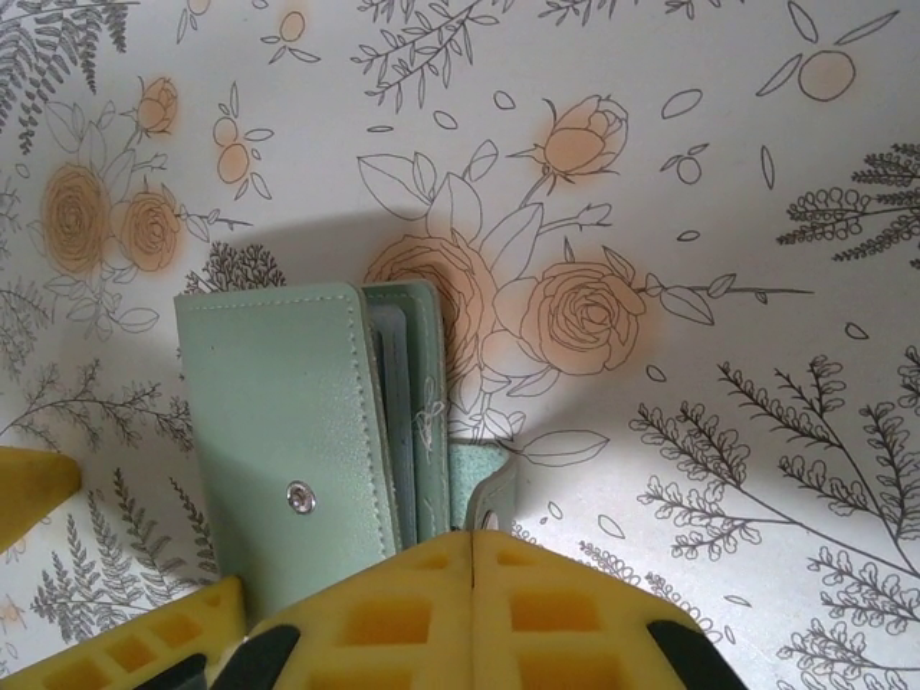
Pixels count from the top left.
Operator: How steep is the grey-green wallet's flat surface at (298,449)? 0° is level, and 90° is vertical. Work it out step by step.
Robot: Normal (right, down, forward): [-0.51, 0.20, -0.83]
Up: [-0.42, 0.07, -0.90]
Result: 10 degrees
